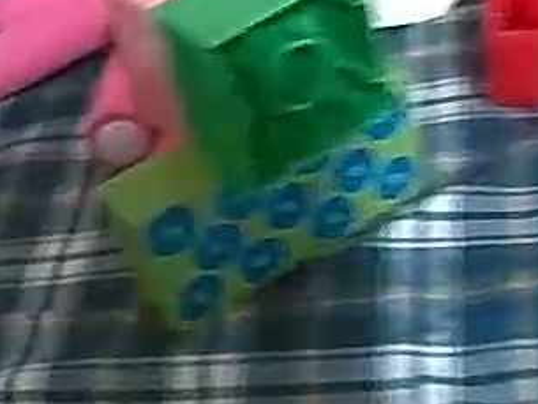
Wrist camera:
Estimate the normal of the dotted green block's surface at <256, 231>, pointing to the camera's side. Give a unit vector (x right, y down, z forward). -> (0.48, 0.48, -0.73)
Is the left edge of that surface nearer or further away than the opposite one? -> Nearer
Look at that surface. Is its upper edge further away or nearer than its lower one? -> Nearer
